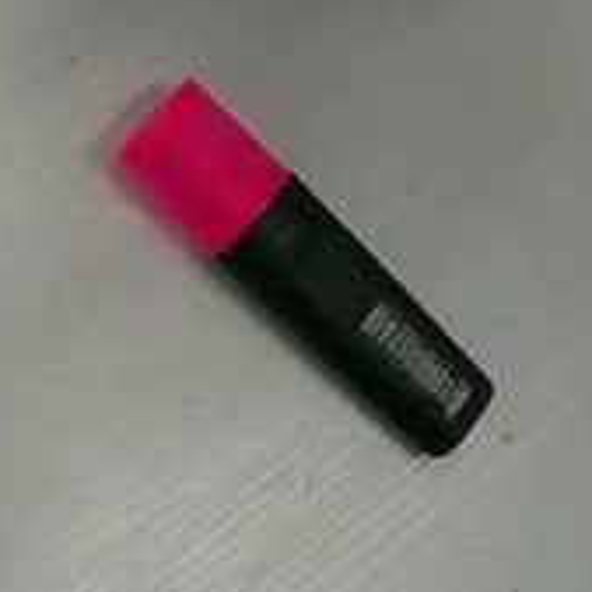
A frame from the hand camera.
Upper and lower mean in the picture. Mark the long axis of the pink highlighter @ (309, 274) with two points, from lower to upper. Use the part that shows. (468, 435) and (152, 113)
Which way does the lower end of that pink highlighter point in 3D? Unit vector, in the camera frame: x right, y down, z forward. (0.68, 0.69, 0.24)
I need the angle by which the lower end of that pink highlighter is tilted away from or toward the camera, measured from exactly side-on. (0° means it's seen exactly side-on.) Away by 14 degrees
